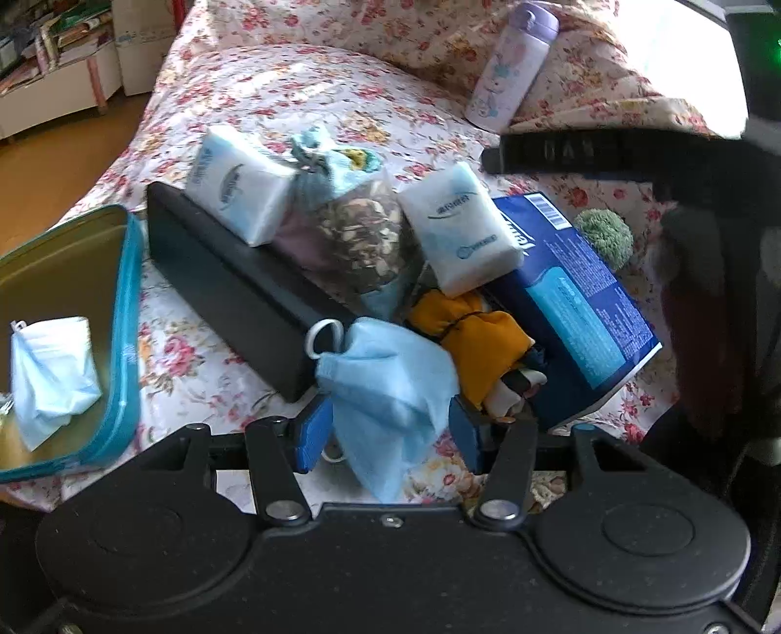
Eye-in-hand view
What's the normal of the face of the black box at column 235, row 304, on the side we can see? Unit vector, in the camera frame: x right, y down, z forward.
x=-0.50, y=0.45, z=-0.74
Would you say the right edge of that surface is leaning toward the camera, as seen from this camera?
yes
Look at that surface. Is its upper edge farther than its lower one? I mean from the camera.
no
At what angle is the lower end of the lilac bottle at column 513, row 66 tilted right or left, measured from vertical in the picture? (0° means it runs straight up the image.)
25° left
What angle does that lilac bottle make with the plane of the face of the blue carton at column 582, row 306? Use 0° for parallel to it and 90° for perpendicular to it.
79°
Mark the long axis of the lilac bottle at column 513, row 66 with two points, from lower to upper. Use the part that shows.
column 484, row 129 and column 541, row 4
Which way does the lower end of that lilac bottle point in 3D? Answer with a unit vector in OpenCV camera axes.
x=-0.26, y=0.60, z=0.76
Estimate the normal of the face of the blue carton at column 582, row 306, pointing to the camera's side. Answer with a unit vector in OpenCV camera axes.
x=0.15, y=-0.49, z=-0.86
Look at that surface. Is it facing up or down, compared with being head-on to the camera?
up
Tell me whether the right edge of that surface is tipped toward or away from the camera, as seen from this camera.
away from the camera
